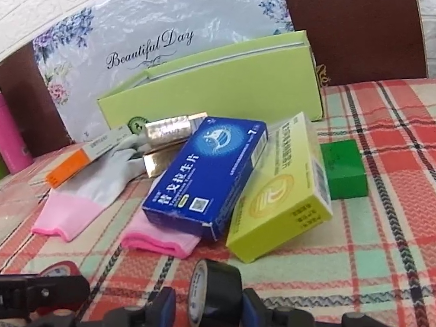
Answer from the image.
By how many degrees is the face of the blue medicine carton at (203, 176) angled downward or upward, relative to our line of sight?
Upward by 46°

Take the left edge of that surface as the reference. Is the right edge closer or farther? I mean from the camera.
Closer

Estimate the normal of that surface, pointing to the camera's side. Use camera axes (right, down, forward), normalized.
[-0.19, -0.73, -0.66]

